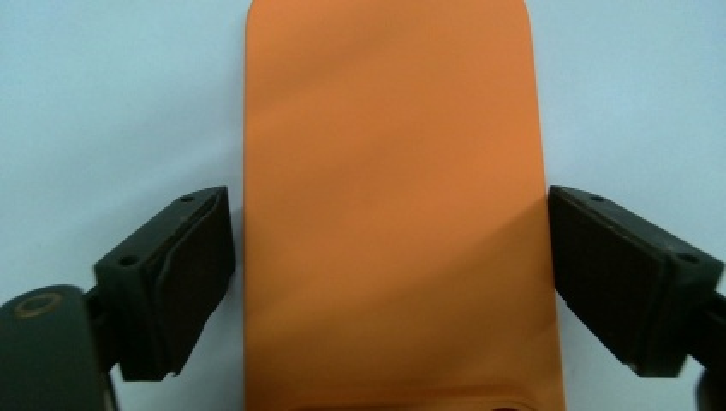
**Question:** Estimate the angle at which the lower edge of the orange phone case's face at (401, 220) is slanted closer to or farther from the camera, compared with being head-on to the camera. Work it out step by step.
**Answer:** Normal (right, down, forward): (0.02, -0.07, -1.00)
Result: Closer by 2°

